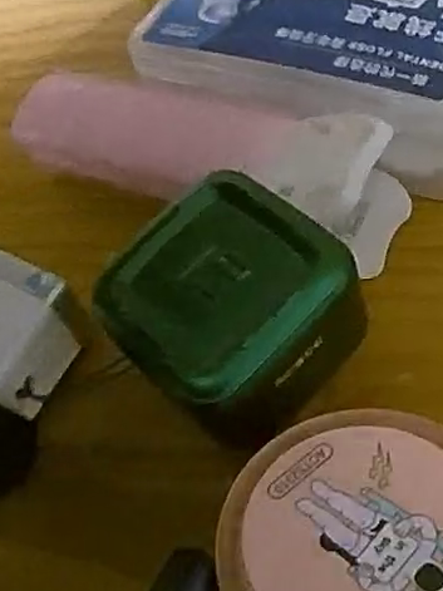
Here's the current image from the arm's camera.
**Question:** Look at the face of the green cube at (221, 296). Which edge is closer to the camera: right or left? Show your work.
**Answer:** Normal (right, down, forward): x=-0.26, y=-0.50, z=-0.83
Result: Right

